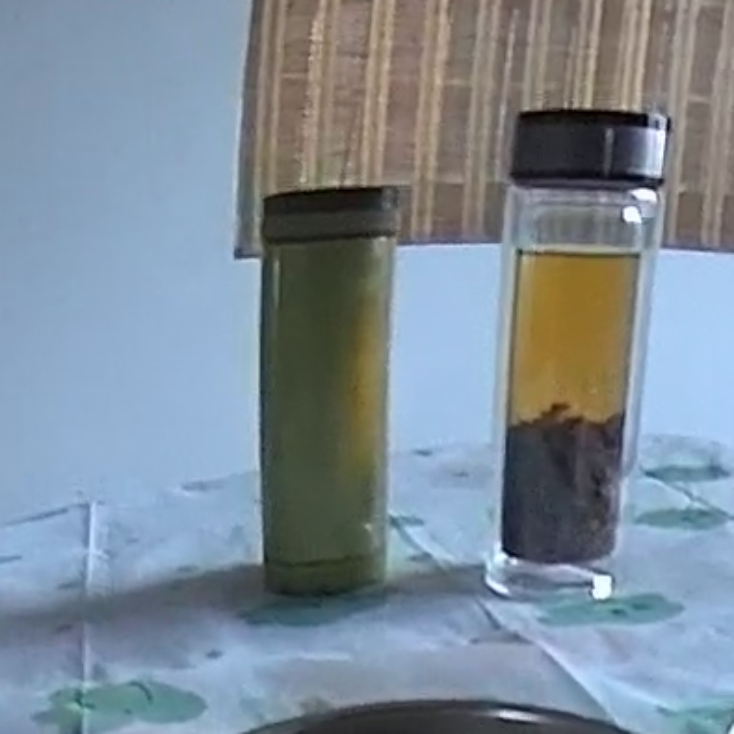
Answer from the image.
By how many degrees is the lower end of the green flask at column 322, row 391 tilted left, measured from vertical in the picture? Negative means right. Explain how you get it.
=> Ends: lower column 328, row 597; upper column 327, row 187
Result: 0
